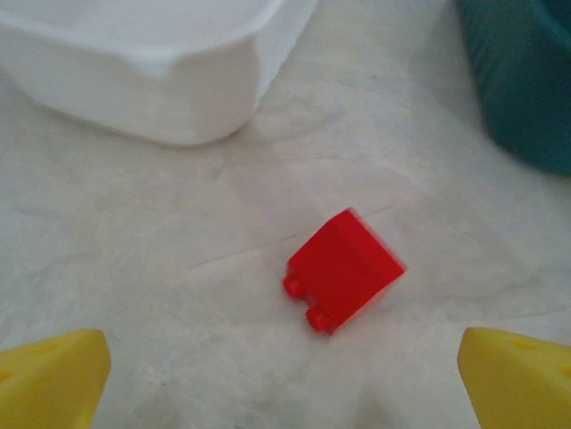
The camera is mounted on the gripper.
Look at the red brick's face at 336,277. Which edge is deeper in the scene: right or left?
left
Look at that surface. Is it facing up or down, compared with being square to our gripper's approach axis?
up
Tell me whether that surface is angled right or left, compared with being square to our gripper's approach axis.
left
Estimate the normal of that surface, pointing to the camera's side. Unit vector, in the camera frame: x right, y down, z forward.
[-0.47, -0.10, -0.88]
